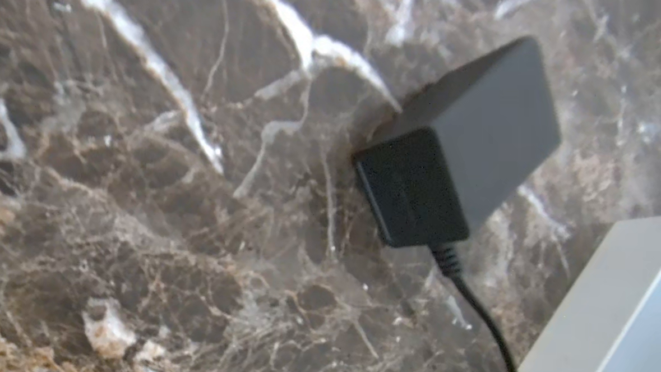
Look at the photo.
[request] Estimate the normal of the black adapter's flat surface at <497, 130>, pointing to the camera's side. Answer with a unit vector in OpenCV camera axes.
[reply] [0.71, -0.19, -0.68]
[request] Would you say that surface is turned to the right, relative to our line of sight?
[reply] Yes
